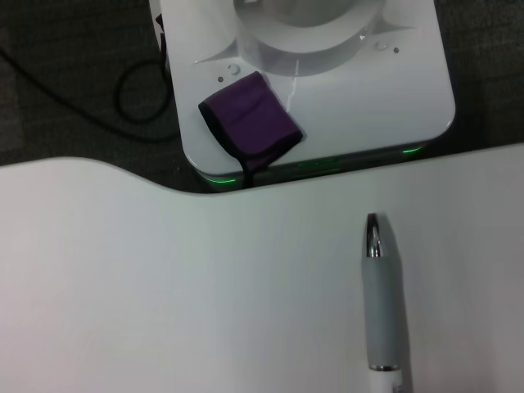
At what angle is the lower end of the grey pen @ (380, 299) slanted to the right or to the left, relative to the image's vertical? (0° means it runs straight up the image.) To the right by 5°
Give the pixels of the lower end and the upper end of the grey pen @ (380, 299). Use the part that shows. (388, 392) and (372, 213)
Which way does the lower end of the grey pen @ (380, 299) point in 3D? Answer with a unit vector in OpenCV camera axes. x=0.03, y=0.98, z=-0.21
